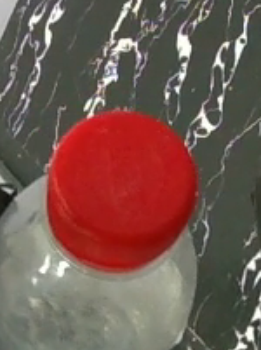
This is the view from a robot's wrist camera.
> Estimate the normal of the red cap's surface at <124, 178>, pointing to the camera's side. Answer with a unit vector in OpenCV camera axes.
x=0.08, y=-0.29, z=-0.96
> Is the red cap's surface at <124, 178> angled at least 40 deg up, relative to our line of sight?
no
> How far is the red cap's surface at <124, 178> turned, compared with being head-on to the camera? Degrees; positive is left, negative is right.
-4
